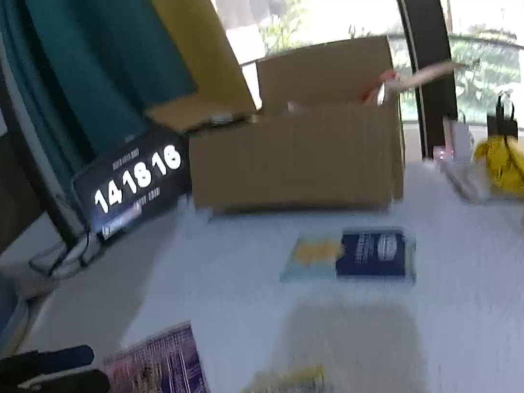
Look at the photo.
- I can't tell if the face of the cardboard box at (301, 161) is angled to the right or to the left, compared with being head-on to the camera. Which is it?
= Left
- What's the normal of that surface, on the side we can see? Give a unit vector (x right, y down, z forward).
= x=-0.47, y=0.11, z=-0.88
